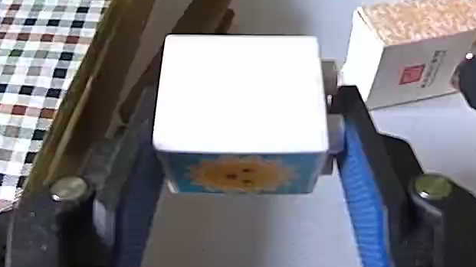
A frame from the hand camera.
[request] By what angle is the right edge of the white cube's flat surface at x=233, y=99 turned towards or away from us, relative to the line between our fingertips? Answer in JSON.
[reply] {"direction": "towards", "degrees": 1}
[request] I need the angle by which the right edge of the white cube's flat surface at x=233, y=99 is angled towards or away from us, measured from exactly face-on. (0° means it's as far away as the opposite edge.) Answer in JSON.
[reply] {"direction": "towards", "degrees": 2}
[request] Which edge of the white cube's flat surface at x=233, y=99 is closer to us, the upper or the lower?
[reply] the lower edge
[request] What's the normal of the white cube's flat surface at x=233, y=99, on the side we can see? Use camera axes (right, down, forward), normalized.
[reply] (-0.02, -0.37, -0.93)
